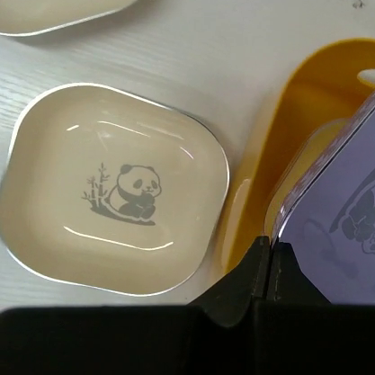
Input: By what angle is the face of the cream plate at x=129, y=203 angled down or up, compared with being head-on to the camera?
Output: Down by 13 degrees
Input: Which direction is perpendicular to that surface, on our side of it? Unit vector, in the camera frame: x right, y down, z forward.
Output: (0.04, 0.18, -0.98)
